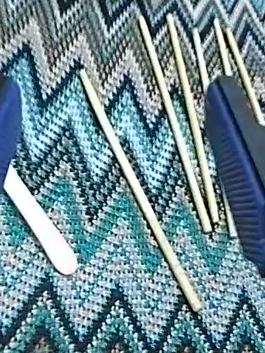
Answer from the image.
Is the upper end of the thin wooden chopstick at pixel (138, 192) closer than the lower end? Nope
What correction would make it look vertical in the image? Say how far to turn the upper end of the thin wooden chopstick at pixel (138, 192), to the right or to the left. Turn it 26 degrees right
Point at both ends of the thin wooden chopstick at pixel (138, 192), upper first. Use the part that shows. (80, 69) and (199, 311)
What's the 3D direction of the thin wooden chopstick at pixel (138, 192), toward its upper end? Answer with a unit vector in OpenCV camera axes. (-0.42, -0.88, 0.24)
